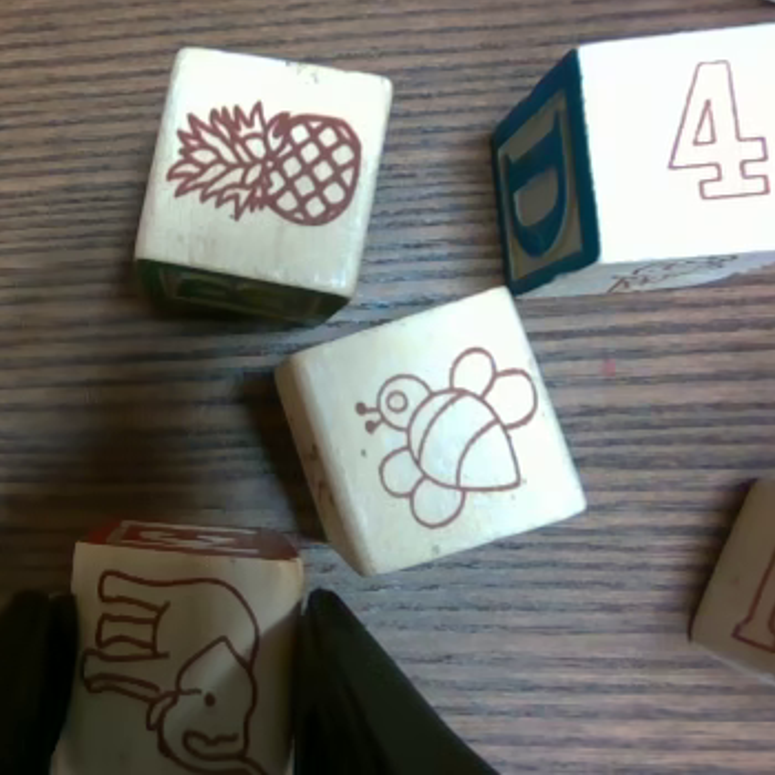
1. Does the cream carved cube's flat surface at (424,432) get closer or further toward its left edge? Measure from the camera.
Closer.
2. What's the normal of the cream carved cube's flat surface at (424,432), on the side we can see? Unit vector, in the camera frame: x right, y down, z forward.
[0.22, -0.07, -0.97]
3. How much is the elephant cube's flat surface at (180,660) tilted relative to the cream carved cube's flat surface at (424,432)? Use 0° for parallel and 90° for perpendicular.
2°.
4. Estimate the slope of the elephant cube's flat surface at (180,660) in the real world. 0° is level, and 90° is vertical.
2°.
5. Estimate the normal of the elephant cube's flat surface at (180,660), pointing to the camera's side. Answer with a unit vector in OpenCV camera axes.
[0.20, -0.04, -0.98]
